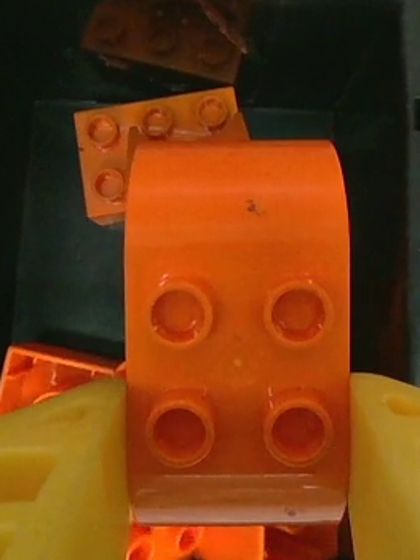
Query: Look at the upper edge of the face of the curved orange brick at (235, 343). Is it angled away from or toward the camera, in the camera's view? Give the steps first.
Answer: Normal (right, down, forward): x=-0.02, y=0.16, z=-0.99
Result: toward
